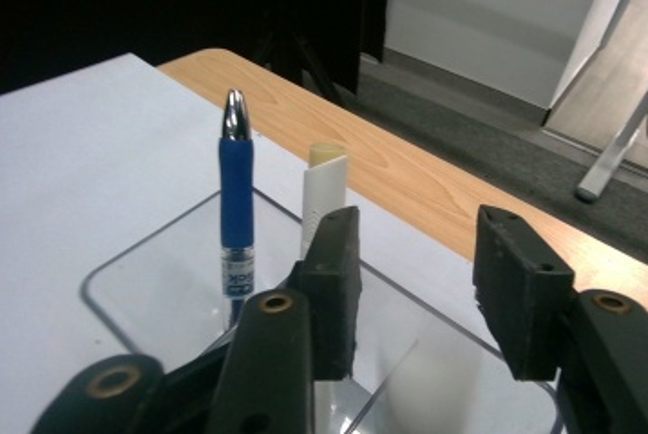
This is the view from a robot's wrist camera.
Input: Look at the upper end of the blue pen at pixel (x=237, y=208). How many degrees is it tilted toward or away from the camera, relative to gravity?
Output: 30 degrees away
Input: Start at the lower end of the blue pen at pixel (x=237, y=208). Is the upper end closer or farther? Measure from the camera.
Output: closer
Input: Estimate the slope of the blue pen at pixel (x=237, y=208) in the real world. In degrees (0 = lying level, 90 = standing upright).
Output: 58 degrees
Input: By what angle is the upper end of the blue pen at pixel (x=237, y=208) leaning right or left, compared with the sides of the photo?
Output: 1 degree left
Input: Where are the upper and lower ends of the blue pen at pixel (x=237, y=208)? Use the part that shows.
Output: (x=235, y=91) and (x=239, y=325)
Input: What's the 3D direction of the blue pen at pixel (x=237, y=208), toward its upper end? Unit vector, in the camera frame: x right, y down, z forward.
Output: x=0.04, y=-0.96, z=-0.27
